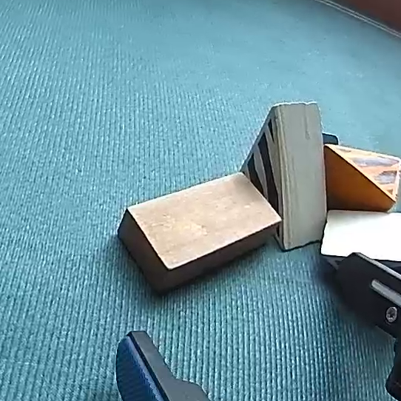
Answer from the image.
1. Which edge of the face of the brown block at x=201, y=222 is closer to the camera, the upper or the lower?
the lower edge
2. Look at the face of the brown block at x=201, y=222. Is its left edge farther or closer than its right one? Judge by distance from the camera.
closer
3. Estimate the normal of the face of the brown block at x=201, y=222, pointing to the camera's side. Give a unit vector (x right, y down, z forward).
x=0.36, y=-0.65, z=-0.67
